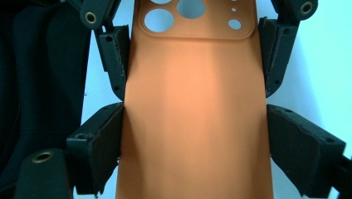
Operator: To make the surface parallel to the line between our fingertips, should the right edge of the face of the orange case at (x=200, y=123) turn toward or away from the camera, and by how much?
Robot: 0°
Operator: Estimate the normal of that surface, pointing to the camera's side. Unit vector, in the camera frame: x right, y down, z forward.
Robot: [0.01, -0.18, -0.98]
